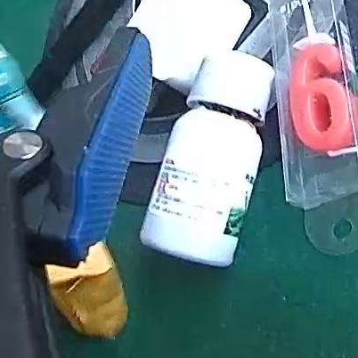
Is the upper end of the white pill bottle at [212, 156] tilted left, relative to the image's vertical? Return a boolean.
False
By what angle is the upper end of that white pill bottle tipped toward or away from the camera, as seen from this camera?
Away from the camera by 13°.
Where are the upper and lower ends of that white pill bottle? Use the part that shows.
[243, 53] and [180, 258]
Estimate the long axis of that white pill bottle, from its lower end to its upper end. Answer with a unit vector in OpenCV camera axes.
x=0.31, y=-0.94, z=0.16
